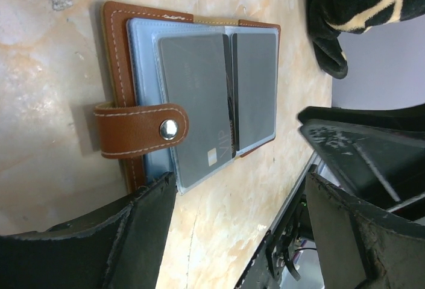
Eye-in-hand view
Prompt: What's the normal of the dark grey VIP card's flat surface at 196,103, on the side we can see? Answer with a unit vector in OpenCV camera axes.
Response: x=0.79, y=0.16, z=-0.59

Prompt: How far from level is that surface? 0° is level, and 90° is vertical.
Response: 1 degree.

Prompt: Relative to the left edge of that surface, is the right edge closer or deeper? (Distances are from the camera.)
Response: Deeper.

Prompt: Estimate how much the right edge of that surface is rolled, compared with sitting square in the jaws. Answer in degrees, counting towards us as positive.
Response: -58

